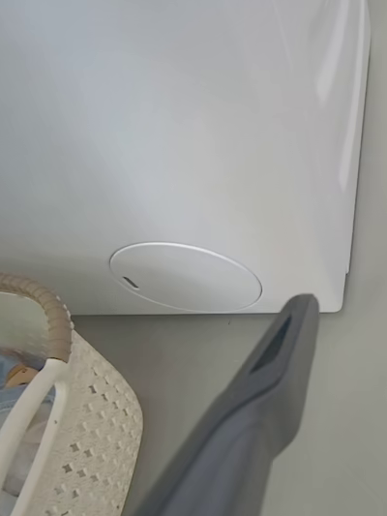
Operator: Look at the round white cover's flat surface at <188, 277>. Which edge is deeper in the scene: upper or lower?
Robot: The lower edge.
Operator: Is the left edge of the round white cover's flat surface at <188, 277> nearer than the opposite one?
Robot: No.
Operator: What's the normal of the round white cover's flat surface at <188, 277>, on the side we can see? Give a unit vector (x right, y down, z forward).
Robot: [-0.22, 0.85, -0.47]
